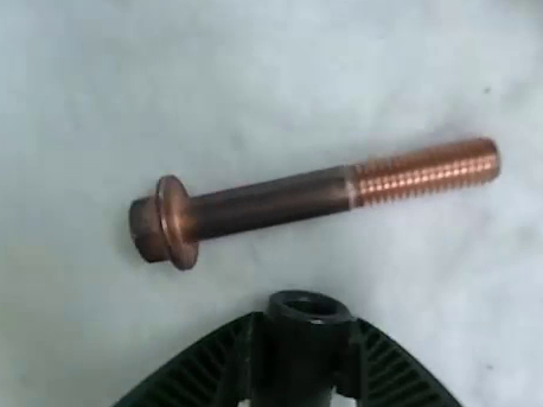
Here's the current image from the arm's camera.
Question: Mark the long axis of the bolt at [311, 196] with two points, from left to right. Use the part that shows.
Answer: [130, 234] and [499, 155]

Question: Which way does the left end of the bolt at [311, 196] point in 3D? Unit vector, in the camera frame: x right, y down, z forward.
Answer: x=-0.97, y=0.21, z=0.15

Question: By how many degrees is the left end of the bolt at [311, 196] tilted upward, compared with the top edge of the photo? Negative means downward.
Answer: -12

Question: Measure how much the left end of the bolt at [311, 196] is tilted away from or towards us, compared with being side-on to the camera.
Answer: away by 5 degrees

